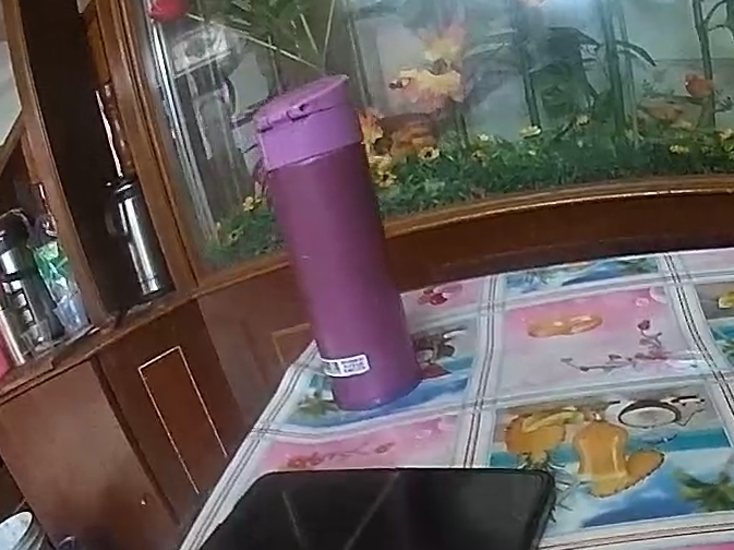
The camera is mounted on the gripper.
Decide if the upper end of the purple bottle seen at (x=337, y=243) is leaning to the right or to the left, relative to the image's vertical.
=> left
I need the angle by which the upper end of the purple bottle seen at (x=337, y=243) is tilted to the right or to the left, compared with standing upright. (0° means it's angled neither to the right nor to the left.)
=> right by 1°
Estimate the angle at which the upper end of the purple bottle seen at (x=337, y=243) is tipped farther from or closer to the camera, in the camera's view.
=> closer by 10°
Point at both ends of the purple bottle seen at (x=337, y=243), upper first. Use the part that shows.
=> (x=300, y=85) and (x=381, y=404)
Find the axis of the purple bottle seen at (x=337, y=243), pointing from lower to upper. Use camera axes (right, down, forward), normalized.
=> [-0.26, -0.94, -0.21]
